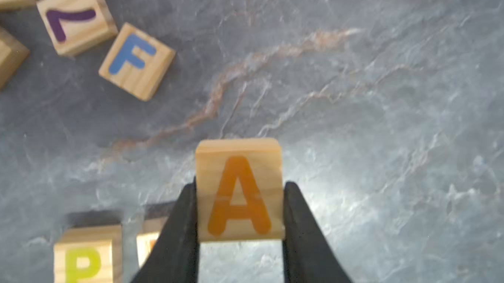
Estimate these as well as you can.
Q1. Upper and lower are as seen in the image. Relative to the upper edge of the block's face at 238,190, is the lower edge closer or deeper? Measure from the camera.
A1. deeper

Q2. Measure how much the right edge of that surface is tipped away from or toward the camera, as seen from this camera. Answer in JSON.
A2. {"direction": "none", "degrees": 0}

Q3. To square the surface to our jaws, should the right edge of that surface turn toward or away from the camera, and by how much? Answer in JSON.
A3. {"turn": "away", "degrees": 1}

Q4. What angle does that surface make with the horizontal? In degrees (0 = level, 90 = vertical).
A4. 5°

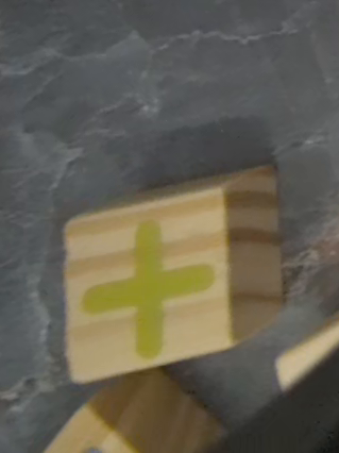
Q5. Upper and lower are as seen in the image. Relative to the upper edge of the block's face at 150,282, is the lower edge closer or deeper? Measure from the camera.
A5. deeper

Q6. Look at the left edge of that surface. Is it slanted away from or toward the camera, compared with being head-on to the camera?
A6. away

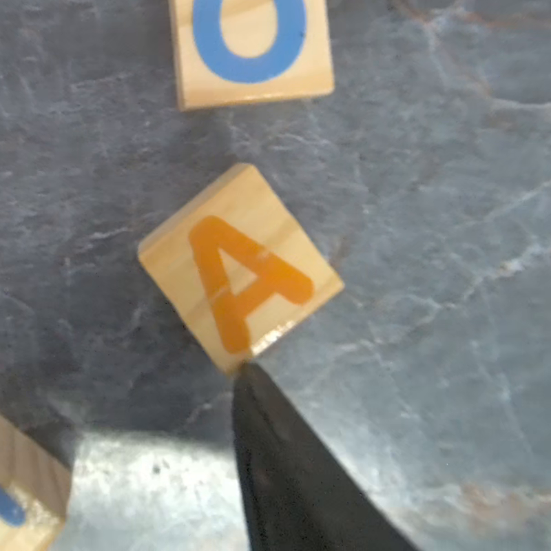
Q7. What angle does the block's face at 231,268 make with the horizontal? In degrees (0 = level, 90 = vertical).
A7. 3°

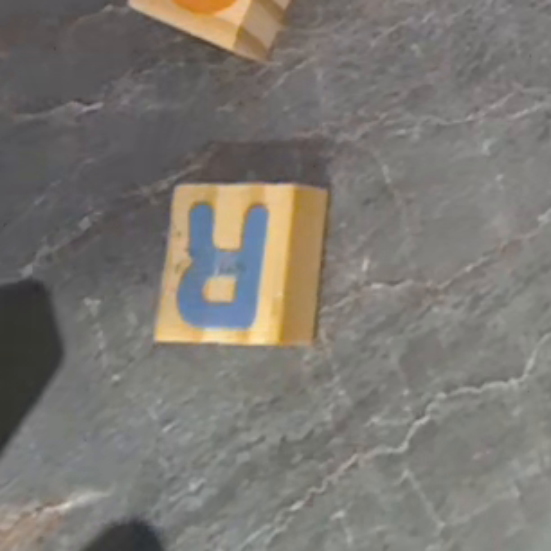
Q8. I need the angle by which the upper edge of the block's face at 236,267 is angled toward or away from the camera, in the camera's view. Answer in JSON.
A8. {"direction": "away", "degrees": 3}

